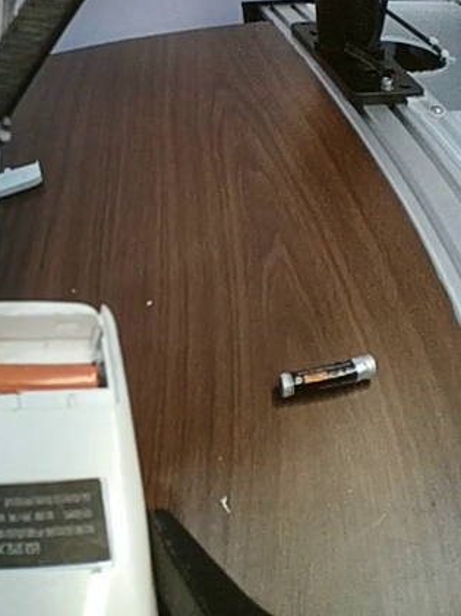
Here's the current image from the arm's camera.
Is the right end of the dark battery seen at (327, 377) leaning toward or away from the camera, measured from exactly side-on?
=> Away
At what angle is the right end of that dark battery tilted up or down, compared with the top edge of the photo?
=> Up by 12°
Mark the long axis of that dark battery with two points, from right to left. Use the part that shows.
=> (376, 366) and (279, 386)
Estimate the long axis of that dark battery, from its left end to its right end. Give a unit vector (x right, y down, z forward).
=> (0.98, -0.15, 0.15)
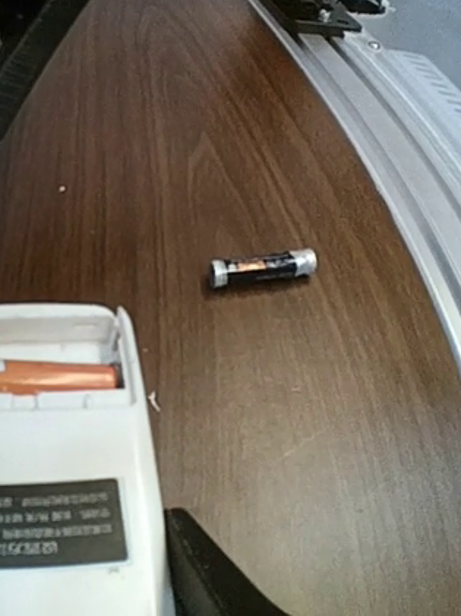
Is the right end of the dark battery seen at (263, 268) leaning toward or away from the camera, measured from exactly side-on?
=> Away
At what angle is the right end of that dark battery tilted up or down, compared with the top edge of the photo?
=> Up by 8°
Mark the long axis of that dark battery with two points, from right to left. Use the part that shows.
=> (317, 261) and (209, 276)
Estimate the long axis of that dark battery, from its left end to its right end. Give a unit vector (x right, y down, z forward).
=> (0.94, -0.13, 0.33)
